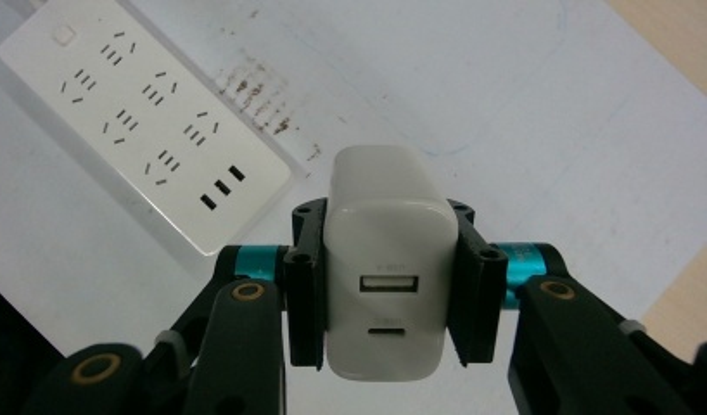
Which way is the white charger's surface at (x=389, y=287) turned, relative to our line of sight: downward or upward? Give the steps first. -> Normal (right, down, forward): (0.06, 0.32, -0.95)
Result: down
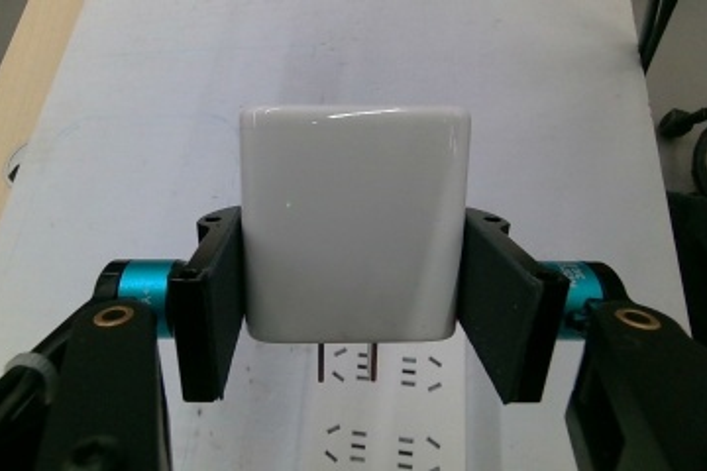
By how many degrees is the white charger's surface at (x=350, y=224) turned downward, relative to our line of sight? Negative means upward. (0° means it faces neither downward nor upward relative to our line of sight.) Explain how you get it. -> Normal (right, down, forward): (0.10, 0.18, -0.98)
Result: 9
